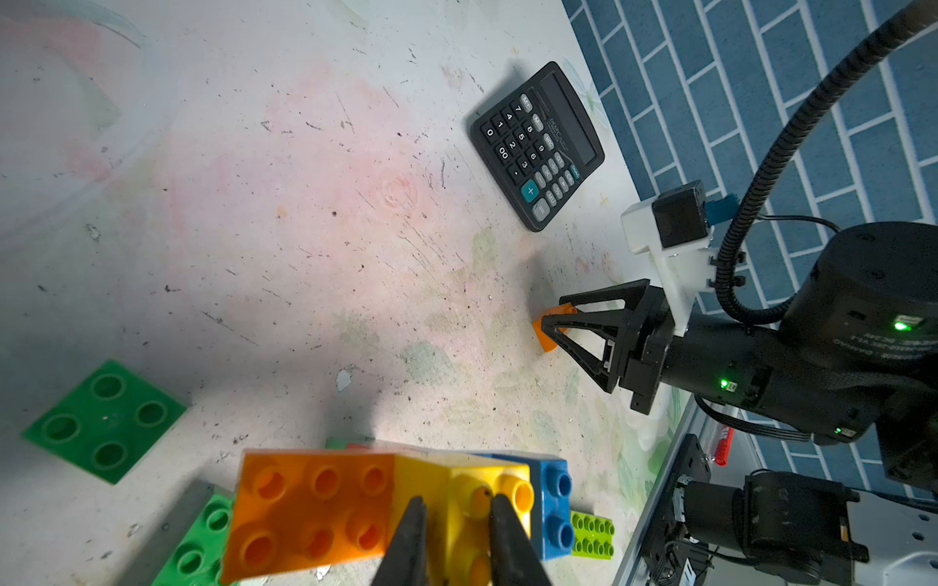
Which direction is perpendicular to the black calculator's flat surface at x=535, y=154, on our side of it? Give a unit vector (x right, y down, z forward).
(0.53, -0.15, -0.84)
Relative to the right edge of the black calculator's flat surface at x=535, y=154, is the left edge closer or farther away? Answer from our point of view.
Closer
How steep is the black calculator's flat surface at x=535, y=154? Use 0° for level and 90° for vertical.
8°
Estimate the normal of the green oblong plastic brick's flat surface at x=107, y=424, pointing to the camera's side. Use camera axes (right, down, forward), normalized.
(0.63, -0.22, -0.75)
